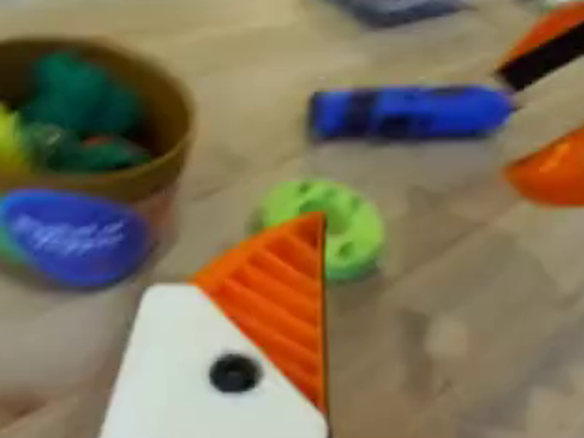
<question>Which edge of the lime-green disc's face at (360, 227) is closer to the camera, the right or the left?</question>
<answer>left</answer>
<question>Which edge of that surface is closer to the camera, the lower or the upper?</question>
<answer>lower</answer>
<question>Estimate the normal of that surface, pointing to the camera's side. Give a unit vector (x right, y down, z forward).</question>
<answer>[0.23, -0.73, -0.65]</answer>
